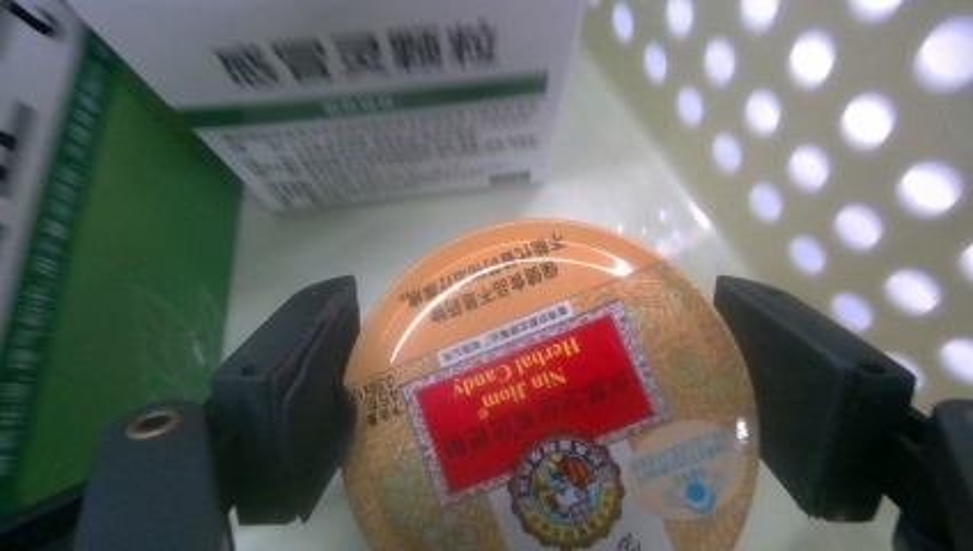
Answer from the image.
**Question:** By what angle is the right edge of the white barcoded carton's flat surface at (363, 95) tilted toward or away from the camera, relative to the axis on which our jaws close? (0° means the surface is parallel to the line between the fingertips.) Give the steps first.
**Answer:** Normal (right, down, forward): (0.12, 0.95, -0.30)
Line between the fingertips: (1.00, 0.00, 0.00)
Result: 7 deg away from the camera.

